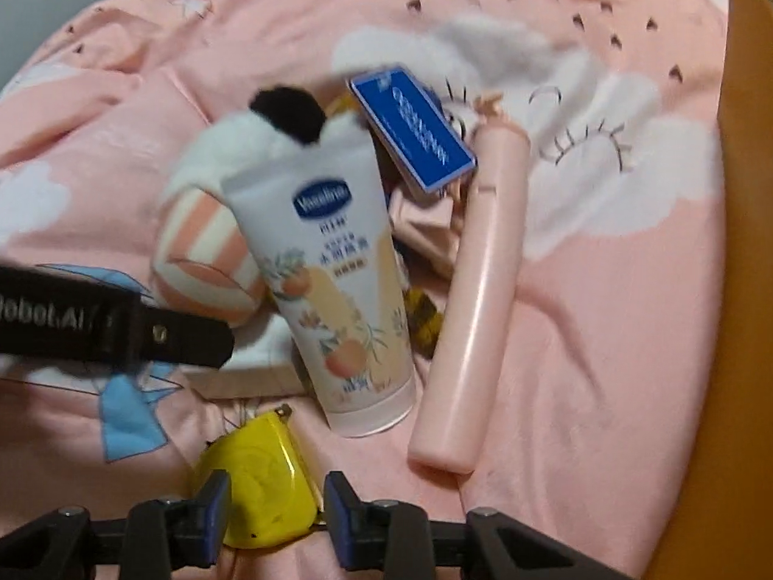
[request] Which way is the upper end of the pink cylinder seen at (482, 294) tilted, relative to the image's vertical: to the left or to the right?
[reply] To the right
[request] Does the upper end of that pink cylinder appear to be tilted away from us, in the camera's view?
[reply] Yes
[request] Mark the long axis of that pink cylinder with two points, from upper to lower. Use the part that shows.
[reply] (506, 119) and (438, 468)
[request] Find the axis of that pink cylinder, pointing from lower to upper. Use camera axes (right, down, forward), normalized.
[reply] (0.26, -0.90, 0.36)
